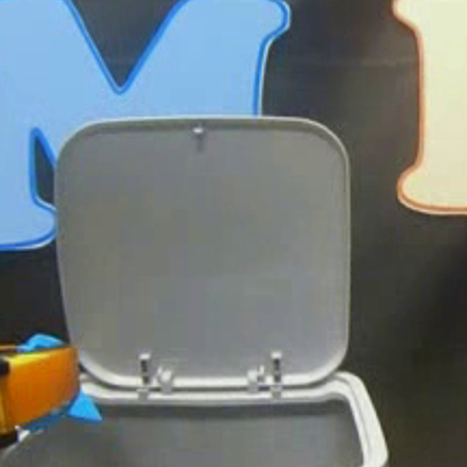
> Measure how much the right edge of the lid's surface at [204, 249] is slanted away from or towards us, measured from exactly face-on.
towards by 6°
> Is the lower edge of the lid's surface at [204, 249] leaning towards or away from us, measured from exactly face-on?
away
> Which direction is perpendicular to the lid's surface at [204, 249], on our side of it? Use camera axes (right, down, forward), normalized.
x=-0.06, y=0.19, z=-0.98
